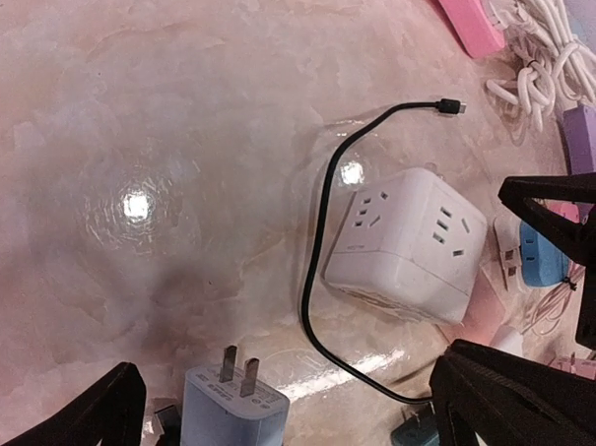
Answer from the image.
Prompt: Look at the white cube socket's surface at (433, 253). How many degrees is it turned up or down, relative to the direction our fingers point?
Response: up by 34°

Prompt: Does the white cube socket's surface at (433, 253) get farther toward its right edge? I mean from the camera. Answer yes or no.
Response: yes

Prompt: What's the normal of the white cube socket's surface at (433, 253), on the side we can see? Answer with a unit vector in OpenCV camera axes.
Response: x=0.35, y=-0.11, z=-0.93

